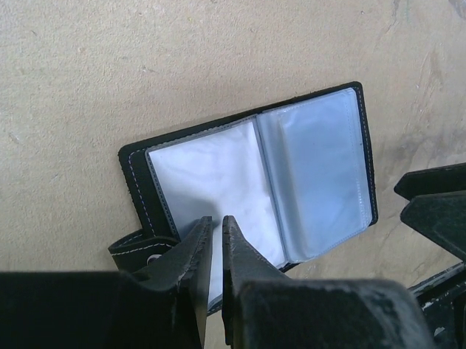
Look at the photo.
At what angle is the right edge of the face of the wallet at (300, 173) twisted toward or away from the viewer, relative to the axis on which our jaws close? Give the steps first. Normal (right, down, forward): x=0.40, y=0.14, z=-0.90
Line between the fingertips: x=1.00, y=0.00, z=0.01
Result: 23 deg away
